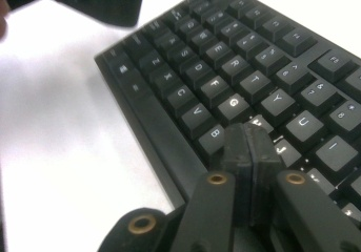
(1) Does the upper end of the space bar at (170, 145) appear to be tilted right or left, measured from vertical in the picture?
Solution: Left.
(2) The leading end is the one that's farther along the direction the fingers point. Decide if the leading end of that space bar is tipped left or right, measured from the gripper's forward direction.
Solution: Left.
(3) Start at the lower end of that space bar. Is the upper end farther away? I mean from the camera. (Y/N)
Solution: Y
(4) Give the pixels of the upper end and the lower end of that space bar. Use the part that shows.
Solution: (140, 97) and (199, 193)
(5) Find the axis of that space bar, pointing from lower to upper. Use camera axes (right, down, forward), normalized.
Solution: x=-0.45, y=-0.67, z=0.60
